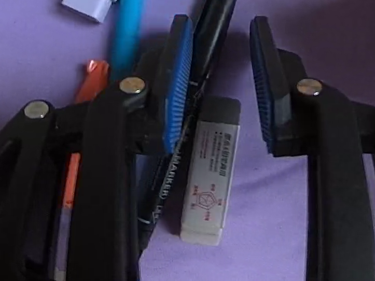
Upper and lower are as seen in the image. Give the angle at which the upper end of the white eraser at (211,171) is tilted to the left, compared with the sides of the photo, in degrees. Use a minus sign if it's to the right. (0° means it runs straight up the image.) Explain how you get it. Ends: upper (224,97); lower (197,244)
Result: -10
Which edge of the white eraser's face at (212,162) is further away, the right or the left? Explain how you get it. Normal (right, down, forward): x=0.07, y=0.05, z=-1.00
Result: right
